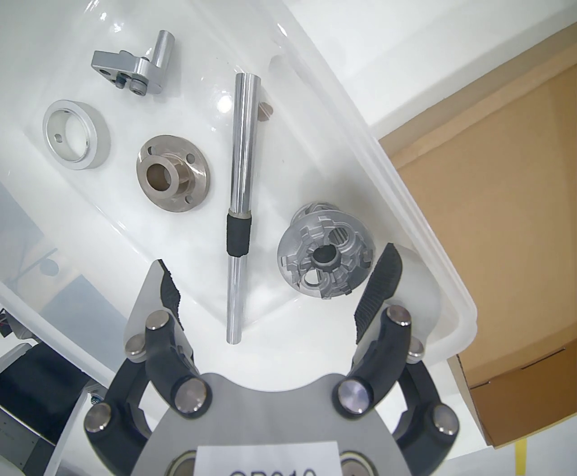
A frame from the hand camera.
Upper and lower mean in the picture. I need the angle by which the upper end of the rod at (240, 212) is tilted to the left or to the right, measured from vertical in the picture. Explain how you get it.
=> Ends: upper (247, 73); lower (233, 344)
Result: To the right by 3°
